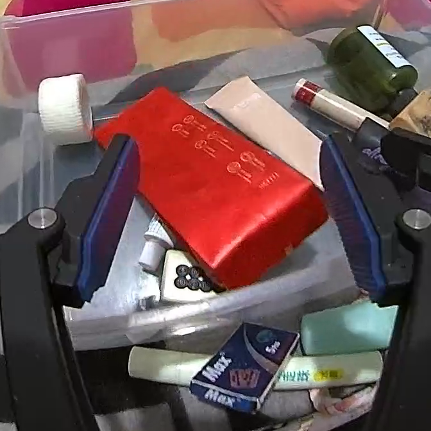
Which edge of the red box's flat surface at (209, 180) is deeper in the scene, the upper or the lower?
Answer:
Upper
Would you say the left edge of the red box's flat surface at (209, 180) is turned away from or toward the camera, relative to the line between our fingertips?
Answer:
Away
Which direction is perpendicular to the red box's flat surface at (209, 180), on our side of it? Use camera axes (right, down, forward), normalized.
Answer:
(-0.29, -0.55, -0.78)
